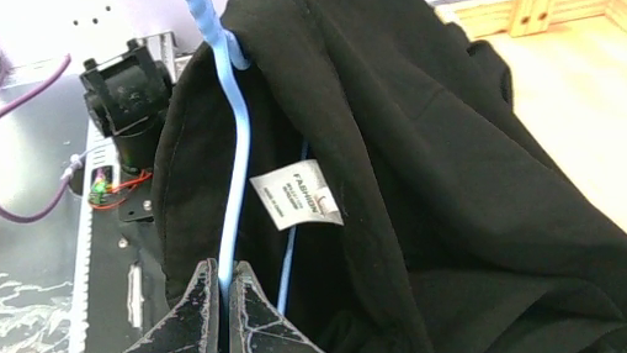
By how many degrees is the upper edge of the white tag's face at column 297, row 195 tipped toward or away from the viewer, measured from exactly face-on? Toward by 19 degrees.
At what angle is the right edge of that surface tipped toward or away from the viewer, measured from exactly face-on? Away by 1 degree.
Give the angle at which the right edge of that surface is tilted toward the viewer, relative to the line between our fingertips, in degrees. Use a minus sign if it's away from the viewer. 6
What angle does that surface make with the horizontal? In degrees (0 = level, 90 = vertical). 61 degrees.
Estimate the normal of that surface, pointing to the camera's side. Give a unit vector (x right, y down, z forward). (0.05, 0.29, -0.96)
